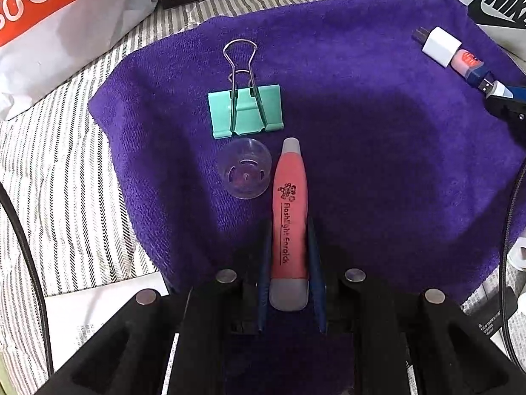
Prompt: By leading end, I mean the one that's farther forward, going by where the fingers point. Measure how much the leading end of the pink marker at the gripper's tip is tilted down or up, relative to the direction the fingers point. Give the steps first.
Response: Ends: upper (289, 137); lower (288, 311)
Axis, lower to upper (right, down, forward): [0.05, -0.93, 0.37]
Fingers: [0.08, -0.40, 0.91]
Result: Up by 45°

